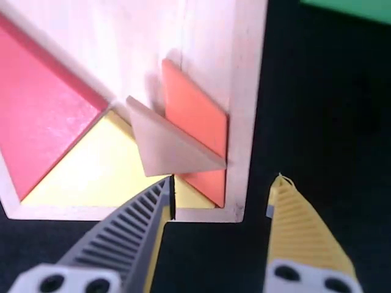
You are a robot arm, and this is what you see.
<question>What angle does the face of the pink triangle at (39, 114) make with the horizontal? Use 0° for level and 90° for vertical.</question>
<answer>2°</answer>
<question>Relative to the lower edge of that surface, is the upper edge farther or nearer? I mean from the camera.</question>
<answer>Nearer</answer>
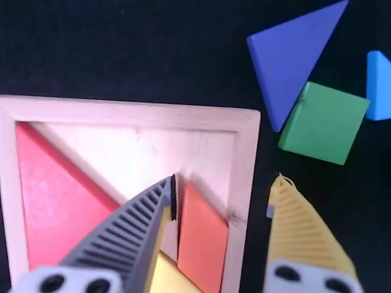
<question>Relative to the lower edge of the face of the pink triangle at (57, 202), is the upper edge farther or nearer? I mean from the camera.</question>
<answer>Nearer</answer>
